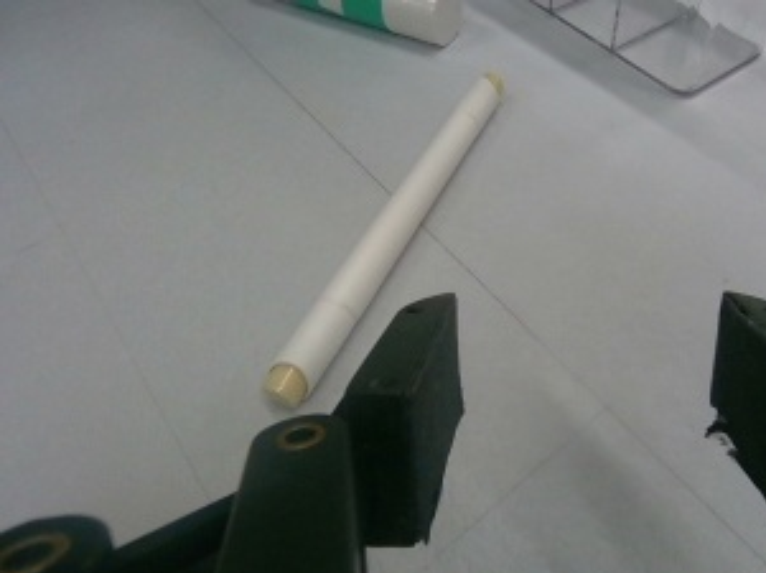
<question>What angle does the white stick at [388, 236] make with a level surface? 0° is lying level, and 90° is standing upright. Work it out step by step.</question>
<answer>Ends: lower [276, 401]; upper [497, 77]
Axis, upper to lower (right, down, forward): (-0.47, 0.75, -0.46)
Up: (-0.19, -0.58, -0.79)
Result: 1°</answer>
